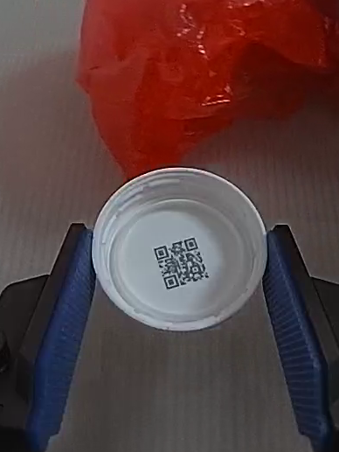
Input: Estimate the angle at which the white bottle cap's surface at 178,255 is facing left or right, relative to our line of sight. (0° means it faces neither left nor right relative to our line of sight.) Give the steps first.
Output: Normal (right, down, forward): x=0.13, y=-0.30, z=-0.95
Result: right by 8 degrees
